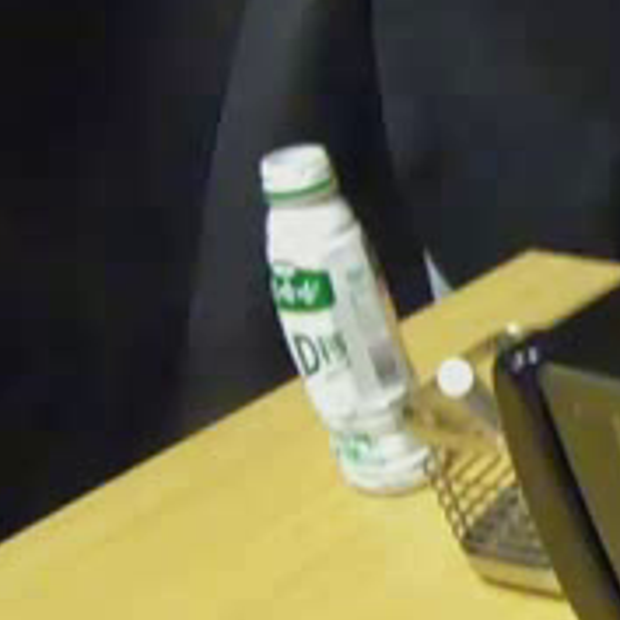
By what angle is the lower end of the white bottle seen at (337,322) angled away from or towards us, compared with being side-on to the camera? Away from us by 15 degrees
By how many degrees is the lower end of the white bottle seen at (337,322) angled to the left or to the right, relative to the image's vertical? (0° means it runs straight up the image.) To the right by 17 degrees
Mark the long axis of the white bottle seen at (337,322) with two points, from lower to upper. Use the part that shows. (399,493) and (291,146)
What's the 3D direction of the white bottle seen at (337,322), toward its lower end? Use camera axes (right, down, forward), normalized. [0.25, 0.94, 0.23]
